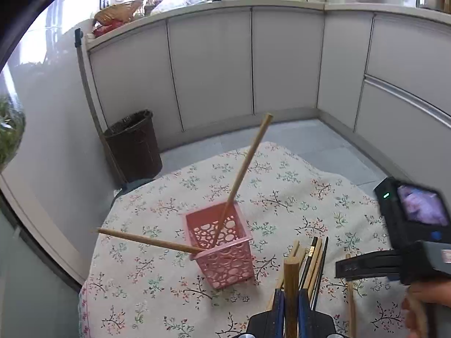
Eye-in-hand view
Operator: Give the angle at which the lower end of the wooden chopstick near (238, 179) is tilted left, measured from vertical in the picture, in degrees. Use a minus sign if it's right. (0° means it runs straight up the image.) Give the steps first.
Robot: Ends: lower (211, 248); upper (270, 114)
Result: 24
